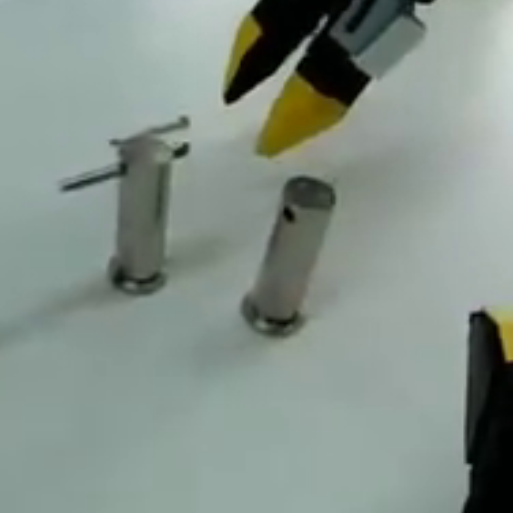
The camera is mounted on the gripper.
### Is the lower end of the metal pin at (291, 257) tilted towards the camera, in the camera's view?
No

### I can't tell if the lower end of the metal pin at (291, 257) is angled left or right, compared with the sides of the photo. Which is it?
Left

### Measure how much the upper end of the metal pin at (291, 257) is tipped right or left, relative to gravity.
1° right

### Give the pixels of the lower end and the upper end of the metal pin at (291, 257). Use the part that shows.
(263, 334) and (315, 179)

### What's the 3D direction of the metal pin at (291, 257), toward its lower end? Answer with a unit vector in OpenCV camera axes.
x=-0.19, y=0.70, z=0.69

